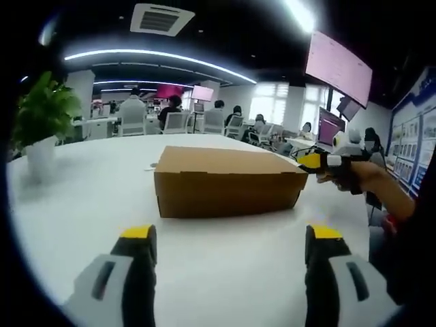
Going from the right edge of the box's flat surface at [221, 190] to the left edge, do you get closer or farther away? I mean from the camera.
closer
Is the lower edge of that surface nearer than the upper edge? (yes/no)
no
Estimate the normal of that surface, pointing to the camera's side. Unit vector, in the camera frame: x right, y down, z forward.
(0.21, 0.39, -0.90)
